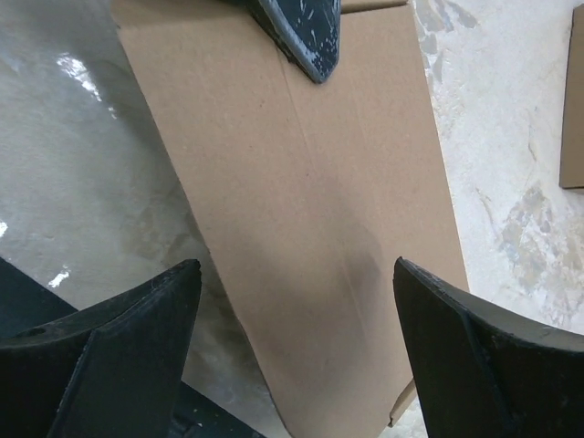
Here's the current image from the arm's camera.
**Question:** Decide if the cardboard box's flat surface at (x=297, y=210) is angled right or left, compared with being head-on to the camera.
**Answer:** right

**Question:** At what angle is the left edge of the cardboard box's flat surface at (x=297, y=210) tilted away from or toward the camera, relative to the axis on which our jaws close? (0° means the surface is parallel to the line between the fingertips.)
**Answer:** toward by 38°

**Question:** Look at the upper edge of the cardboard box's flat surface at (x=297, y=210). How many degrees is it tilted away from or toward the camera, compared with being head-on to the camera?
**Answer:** toward by 3°

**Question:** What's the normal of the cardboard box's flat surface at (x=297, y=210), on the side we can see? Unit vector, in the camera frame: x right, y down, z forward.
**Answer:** x=0.59, y=0.06, z=-0.80

